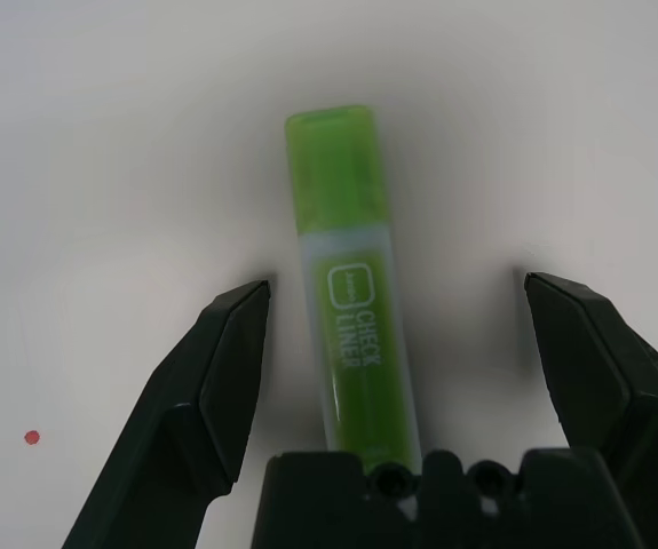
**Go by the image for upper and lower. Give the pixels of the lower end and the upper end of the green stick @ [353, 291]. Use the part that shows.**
[378, 478] and [329, 108]

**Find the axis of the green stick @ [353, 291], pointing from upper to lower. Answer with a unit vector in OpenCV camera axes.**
[0.13, 0.99, -0.08]

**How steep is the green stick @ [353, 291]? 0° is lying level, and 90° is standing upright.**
2 degrees.

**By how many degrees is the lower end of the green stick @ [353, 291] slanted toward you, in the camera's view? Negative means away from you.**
2

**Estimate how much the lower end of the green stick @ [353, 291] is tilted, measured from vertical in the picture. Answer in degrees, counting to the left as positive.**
-8

